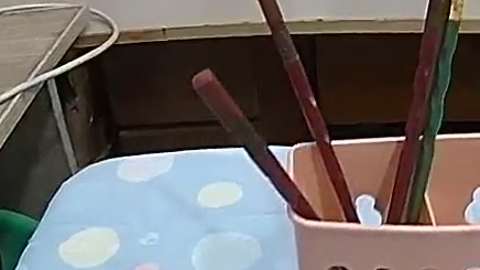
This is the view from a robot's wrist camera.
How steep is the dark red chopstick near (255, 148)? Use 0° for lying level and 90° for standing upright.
64°.
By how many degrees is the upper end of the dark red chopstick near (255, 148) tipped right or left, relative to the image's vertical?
38° left.
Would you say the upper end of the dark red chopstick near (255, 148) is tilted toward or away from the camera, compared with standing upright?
Toward.
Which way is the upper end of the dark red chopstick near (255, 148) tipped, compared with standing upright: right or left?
Left.
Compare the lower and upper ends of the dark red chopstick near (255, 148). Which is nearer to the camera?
Upper.
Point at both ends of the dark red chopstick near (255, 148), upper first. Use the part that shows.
(197, 73) and (313, 223)
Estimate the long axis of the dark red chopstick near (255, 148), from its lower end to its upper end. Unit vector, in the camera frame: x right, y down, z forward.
x=-0.47, y=-0.60, z=-0.65
